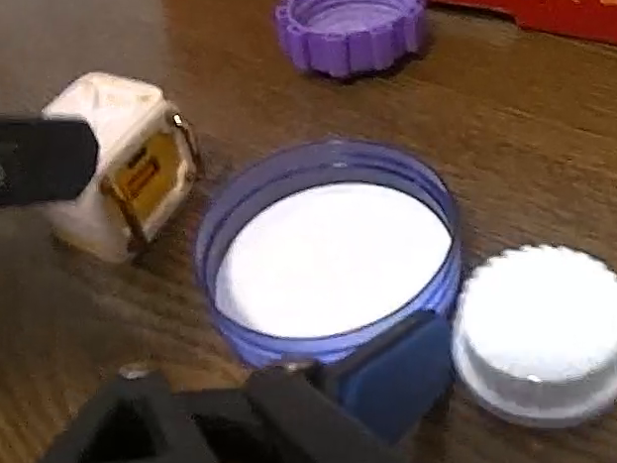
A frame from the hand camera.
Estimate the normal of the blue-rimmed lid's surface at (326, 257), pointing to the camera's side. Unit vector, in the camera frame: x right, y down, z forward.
(-0.19, -0.69, -0.70)

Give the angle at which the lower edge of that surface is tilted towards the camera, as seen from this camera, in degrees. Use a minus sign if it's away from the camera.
42

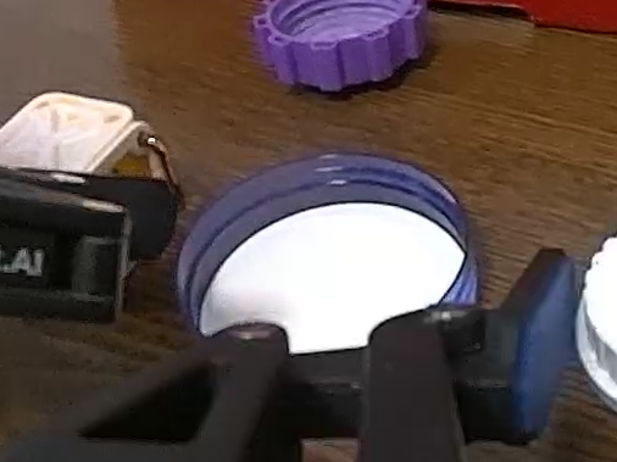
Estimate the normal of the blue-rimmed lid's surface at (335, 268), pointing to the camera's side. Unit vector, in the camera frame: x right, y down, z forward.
(-0.19, -0.73, -0.66)

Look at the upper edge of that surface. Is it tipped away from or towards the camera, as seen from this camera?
away from the camera

